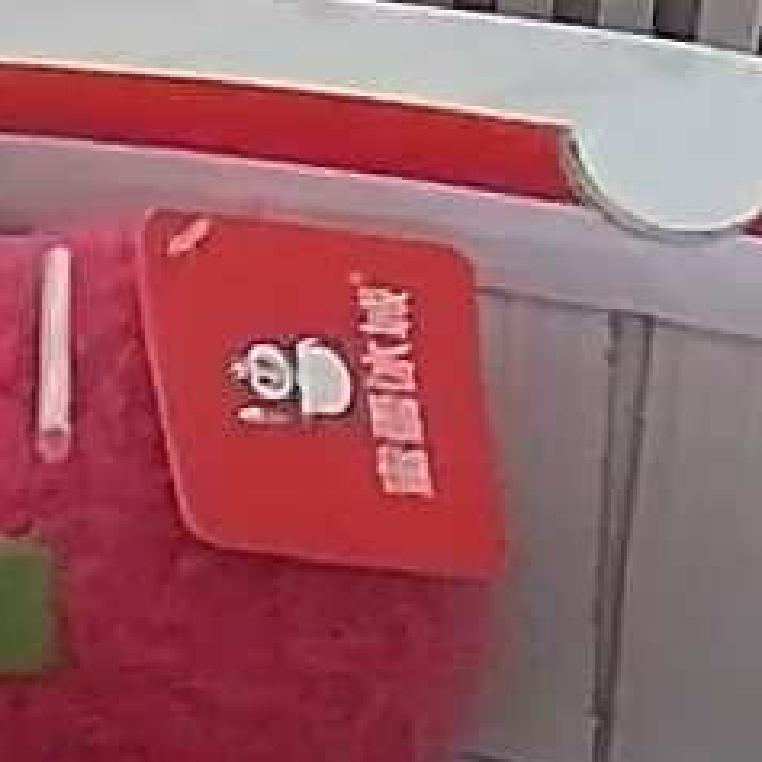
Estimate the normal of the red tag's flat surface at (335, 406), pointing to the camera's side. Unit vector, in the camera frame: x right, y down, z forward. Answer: [0.56, -0.45, -0.70]
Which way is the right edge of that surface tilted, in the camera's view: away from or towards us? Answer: away from us
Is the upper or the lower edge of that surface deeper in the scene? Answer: the upper edge
